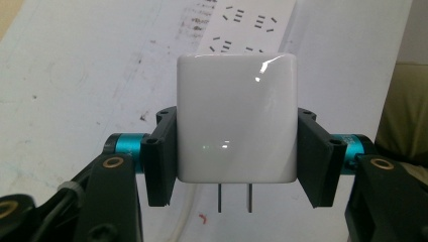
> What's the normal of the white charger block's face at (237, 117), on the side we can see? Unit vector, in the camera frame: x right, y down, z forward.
(-0.02, 0.05, -1.00)
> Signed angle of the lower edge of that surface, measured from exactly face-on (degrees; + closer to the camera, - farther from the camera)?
-2
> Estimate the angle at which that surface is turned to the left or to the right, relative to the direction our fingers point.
1° left.
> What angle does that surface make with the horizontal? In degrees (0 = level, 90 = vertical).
15°.
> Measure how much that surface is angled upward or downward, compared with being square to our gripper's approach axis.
15° up.
